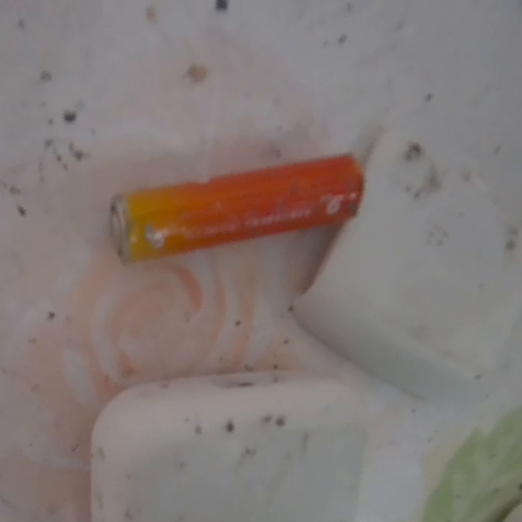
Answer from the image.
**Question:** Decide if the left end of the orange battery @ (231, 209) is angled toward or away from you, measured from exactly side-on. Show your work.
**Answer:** Ends: left (112, 233); right (362, 182)
Axis, right to left (right, down, forward): (-0.90, 0.16, -0.41)
Result: toward me

